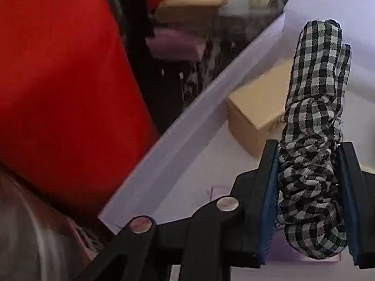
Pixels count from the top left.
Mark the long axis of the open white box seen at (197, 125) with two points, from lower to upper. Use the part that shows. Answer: (114, 232) and (288, 20)
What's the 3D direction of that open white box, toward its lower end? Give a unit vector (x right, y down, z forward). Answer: x=-0.63, y=0.76, z=-0.18
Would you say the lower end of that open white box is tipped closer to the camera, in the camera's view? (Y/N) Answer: Y
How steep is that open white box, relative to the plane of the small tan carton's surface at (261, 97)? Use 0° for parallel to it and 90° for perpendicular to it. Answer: 5 degrees
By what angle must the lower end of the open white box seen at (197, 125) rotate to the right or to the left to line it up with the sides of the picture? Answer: turn it to the right by 39 degrees
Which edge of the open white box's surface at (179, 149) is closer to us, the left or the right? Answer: the left edge
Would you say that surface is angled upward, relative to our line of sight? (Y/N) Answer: N
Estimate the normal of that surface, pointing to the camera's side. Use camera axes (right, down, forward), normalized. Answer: x=0.75, y=0.48, z=-0.46
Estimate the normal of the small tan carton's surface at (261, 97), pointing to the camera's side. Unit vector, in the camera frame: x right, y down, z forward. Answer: x=-0.14, y=-0.45, z=-0.88
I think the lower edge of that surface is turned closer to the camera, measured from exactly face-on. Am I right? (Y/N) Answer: Y
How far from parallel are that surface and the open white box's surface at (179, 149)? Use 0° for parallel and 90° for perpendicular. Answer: 85 degrees
